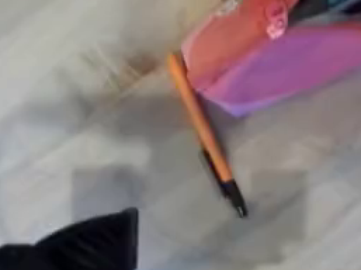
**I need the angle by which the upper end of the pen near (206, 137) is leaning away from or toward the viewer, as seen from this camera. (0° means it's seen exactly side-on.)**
toward by 1°

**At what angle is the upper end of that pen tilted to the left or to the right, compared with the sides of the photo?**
left by 24°

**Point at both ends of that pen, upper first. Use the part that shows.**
(169, 55) and (242, 217)

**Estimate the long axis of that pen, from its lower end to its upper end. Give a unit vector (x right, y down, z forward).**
(-0.42, -0.91, 0.01)

